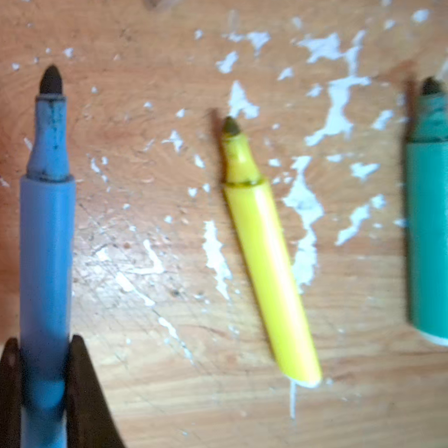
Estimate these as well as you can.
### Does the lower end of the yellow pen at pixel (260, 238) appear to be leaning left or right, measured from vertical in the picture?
Right.

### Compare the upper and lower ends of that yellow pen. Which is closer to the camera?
The upper end.

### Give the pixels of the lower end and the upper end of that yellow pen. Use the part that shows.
(303, 386) and (226, 117)

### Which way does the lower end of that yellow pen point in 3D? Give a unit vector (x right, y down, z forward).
x=0.22, y=0.86, z=0.46

